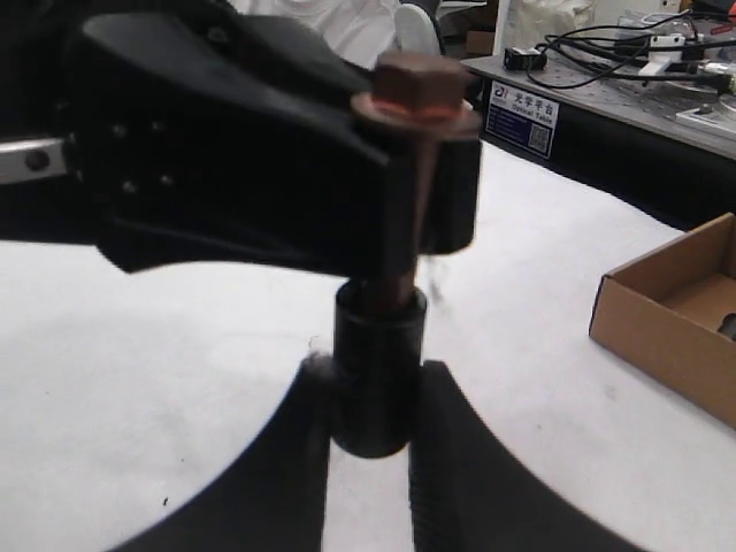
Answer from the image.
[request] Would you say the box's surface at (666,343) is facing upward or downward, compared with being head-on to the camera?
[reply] Downward.
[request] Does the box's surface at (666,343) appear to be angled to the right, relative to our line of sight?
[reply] Nope.
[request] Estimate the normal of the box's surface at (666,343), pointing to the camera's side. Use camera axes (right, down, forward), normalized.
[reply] x=-0.82, y=0.29, z=-0.49
